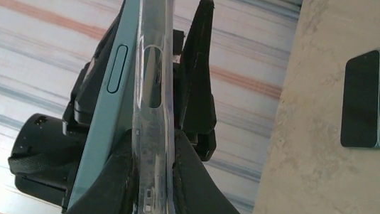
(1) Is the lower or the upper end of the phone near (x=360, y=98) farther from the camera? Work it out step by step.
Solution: Ends: upper (x=364, y=49); lower (x=357, y=150)
Axis, lower to upper (right, down, forward): [0.26, -0.95, 0.15]
Result: upper
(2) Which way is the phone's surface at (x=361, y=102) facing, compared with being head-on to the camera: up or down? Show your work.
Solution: Normal (right, down, forward): [-0.95, -0.28, -0.16]
Result: up
